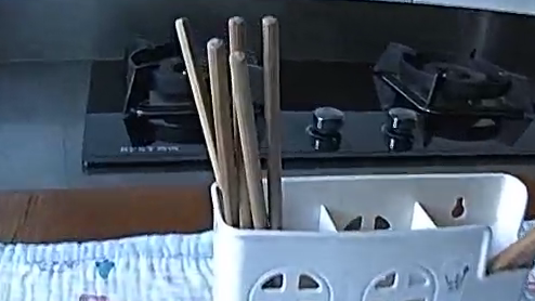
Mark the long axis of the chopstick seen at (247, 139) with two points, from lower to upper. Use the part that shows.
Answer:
(258, 228) and (236, 51)
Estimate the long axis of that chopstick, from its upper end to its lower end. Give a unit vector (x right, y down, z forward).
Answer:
(0.09, 0.85, 0.53)
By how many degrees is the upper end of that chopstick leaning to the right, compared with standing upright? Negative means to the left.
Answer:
-9
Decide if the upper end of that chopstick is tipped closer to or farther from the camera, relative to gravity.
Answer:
closer
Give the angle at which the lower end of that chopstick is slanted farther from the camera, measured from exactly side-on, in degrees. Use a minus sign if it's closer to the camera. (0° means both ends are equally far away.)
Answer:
31
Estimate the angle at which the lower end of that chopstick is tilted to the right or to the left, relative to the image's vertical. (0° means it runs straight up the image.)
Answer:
7° right
